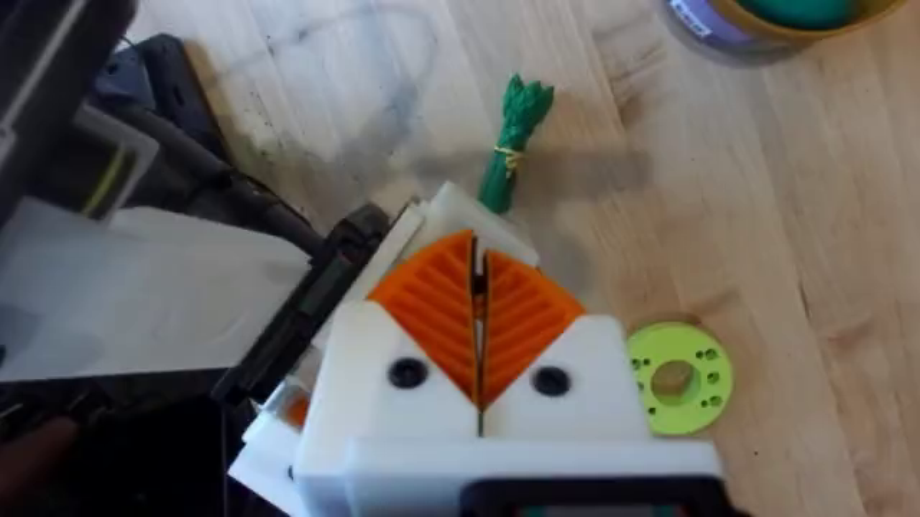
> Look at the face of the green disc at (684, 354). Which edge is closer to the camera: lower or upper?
The upper edge
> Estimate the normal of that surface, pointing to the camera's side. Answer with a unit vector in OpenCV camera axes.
x=-0.07, y=0.15, z=-0.99
